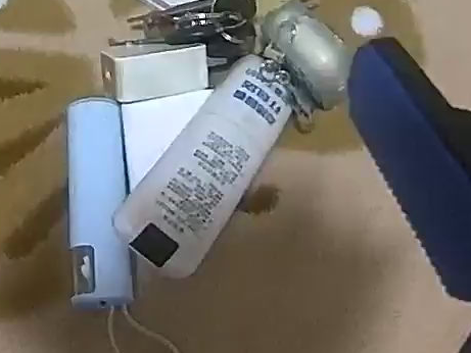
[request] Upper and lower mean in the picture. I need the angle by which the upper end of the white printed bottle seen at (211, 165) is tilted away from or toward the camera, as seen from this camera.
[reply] 40 degrees away from the camera.
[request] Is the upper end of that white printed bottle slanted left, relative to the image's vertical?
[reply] No.
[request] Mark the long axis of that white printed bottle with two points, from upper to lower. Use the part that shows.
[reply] (278, 67) and (139, 259)
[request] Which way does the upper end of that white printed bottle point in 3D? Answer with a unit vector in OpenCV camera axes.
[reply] [0.42, -0.66, 0.62]
